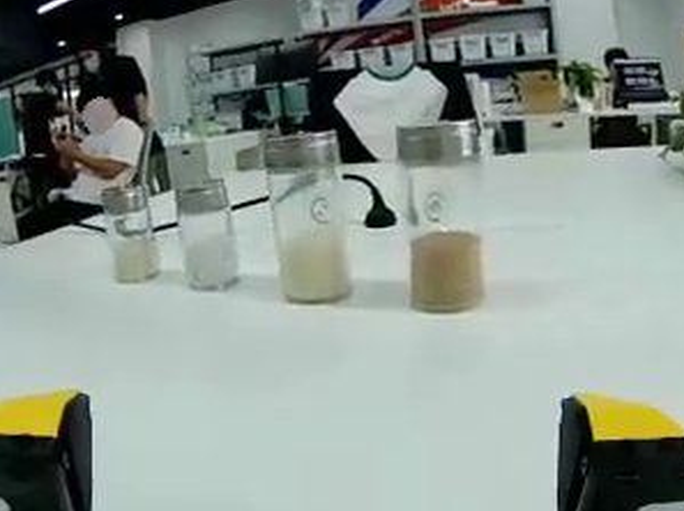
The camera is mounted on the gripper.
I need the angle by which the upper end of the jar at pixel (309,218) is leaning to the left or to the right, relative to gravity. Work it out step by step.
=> Ends: upper (298,133); lower (320,302)
Axis, lower to upper (right, down, forward): [-0.11, -0.95, -0.28]
Up: [-0.10, -0.95, -0.30]
Result: left by 1°
